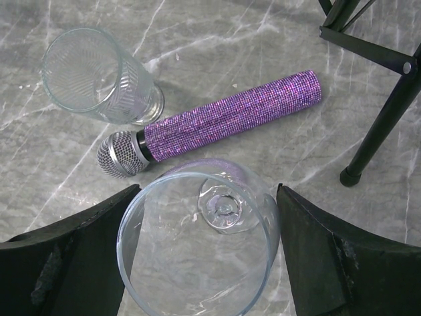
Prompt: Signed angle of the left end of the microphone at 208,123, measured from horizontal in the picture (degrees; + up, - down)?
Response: -20

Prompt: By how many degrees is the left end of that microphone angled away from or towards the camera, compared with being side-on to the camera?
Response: 3 degrees away

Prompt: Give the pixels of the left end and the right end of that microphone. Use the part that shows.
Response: 98,163 and 319,83

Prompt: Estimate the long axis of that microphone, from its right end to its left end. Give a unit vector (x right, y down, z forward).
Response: (-0.94, 0.33, 0.08)

